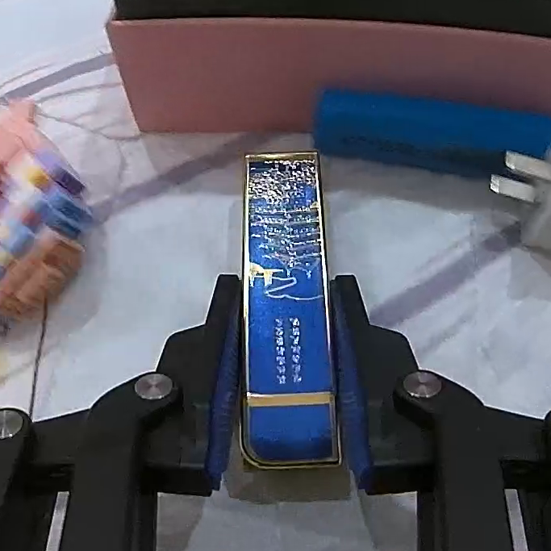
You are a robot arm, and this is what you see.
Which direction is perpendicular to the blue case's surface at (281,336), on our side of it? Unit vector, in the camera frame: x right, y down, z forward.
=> x=-0.07, y=-0.35, z=-0.93
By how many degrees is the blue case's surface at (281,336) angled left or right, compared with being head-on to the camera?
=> Left by 4°
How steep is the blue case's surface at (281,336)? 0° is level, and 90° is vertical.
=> 6°
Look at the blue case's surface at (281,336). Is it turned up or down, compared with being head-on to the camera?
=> Up
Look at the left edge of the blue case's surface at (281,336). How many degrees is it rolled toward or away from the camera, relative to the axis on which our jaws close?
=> Away from the camera by 5°
